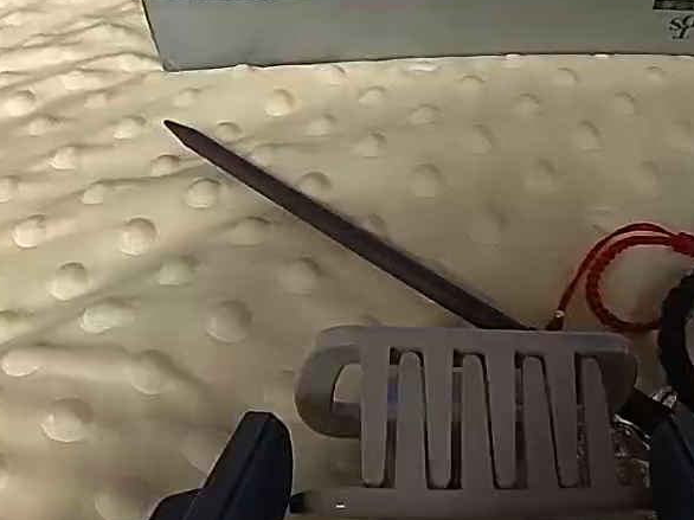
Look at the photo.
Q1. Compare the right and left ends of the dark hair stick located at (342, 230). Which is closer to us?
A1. The right end

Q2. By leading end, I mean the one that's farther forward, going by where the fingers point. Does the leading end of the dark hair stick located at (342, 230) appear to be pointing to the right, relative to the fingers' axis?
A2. No

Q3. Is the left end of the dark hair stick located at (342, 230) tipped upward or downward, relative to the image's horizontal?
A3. Upward

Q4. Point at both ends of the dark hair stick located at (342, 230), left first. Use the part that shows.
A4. (166, 121) and (521, 338)

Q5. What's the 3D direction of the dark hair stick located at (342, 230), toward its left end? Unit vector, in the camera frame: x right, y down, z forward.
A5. x=-0.75, y=-0.47, z=0.48

